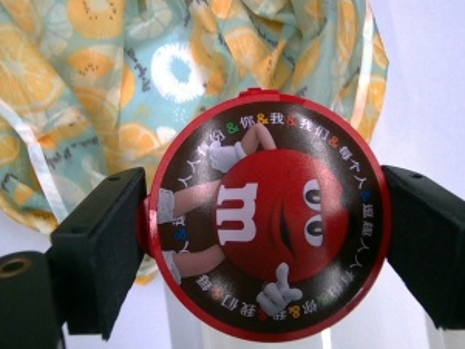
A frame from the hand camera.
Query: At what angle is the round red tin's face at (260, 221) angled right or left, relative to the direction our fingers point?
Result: right by 1 deg
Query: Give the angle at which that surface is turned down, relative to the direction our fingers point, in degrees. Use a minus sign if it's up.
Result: -19
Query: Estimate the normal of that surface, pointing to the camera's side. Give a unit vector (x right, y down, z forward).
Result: (0.03, 0.02, -1.00)
